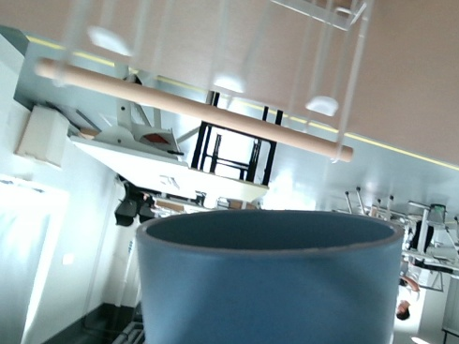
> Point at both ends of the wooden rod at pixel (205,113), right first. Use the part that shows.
(338,151) and (36,64)
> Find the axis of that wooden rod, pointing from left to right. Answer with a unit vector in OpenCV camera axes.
x=0.97, y=0.24, z=0.01
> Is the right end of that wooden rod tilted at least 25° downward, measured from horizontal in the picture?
no
